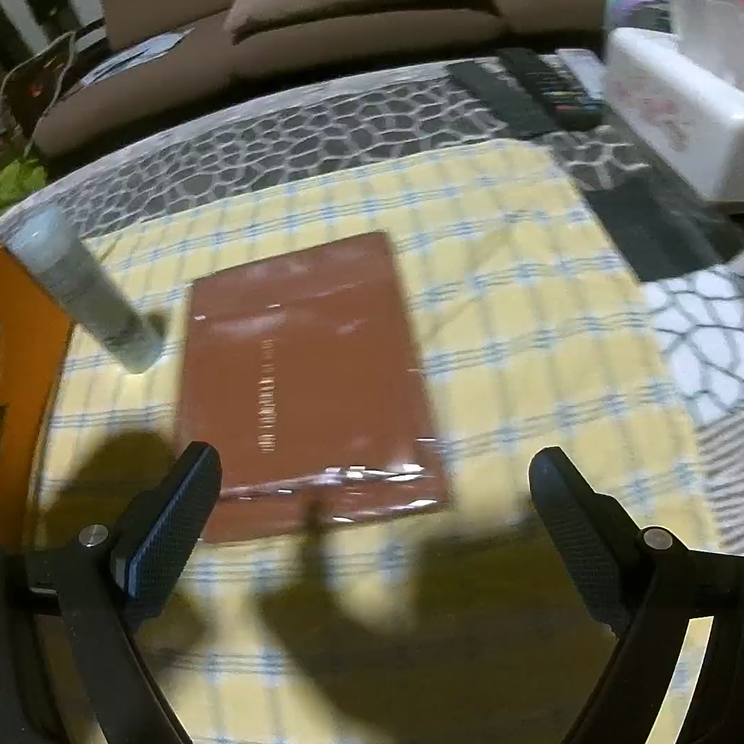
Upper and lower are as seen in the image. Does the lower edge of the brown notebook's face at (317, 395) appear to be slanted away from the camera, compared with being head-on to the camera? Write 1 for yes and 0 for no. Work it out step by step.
Normal (right, down, forward): (-0.17, -0.50, -0.85)
Result: 0
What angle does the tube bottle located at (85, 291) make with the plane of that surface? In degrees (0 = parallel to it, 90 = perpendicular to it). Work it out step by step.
Ends: lower (154, 364); upper (23, 215)
Axis, upper to lower (right, down, forward): (0.21, 0.51, 0.83)
Other normal: (-0.17, -0.50, -0.85)
Result: 88 degrees
